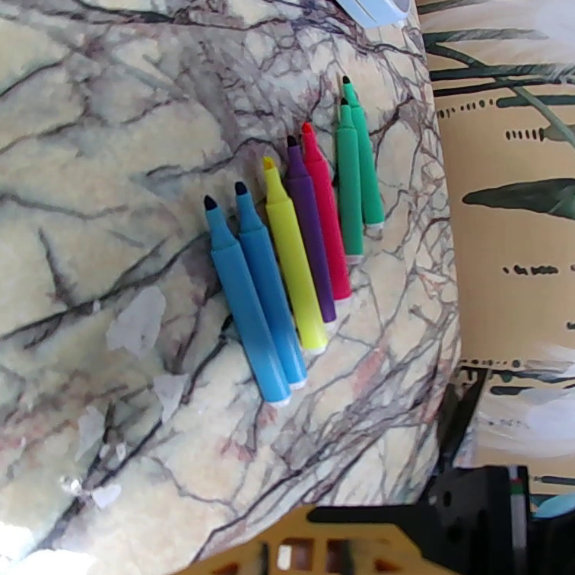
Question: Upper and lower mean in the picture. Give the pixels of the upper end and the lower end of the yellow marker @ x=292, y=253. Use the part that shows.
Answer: x=267, y=156 and x=316, y=352

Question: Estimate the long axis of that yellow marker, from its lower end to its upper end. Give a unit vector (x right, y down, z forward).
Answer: (-0.24, -0.92, -0.32)

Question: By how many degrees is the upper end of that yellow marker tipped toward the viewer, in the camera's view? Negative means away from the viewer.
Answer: 16

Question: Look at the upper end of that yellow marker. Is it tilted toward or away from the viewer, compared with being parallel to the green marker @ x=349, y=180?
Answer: Toward the viewer.

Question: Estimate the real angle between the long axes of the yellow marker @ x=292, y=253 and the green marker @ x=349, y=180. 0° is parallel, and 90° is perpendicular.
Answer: 22°.

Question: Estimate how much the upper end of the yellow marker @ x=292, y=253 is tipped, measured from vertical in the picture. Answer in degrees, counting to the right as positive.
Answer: -14

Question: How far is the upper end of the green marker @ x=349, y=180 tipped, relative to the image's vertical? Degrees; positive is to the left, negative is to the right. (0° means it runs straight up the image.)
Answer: 3

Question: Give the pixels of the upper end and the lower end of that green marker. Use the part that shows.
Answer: x=344, y=99 and x=353, y=262

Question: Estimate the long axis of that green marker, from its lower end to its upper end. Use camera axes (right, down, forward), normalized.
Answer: (-0.04, -1.00, 0.00)

